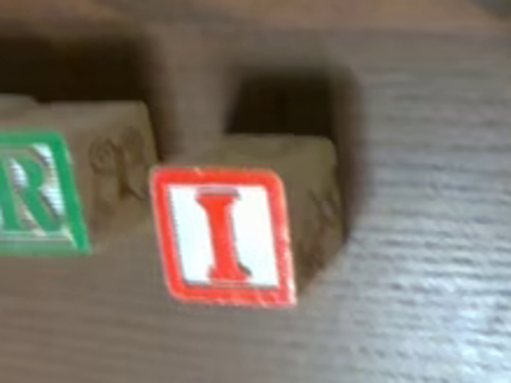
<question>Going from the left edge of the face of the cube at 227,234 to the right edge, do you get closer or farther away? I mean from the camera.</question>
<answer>Closer</answer>
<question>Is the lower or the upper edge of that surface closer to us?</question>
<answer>Upper</answer>
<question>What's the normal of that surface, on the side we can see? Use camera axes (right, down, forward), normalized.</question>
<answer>[-0.45, 0.30, -0.84]</answer>
